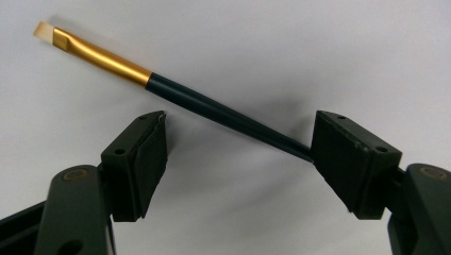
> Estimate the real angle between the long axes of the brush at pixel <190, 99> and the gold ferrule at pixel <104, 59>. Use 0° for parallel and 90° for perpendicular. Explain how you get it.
Ends: right <313, 156>; left <36, 27>
Axis, left to right (right, down, forward): [0.88, 0.40, 0.26]
Other ends: right <148, 79>; left <51, 35>
Other axis, left to right: [0.89, 0.39, 0.23]
Result: 2°
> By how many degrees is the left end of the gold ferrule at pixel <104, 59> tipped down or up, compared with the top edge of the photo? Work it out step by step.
Ends: left <51, 35>; right <148, 79>
Result: Up by 24°
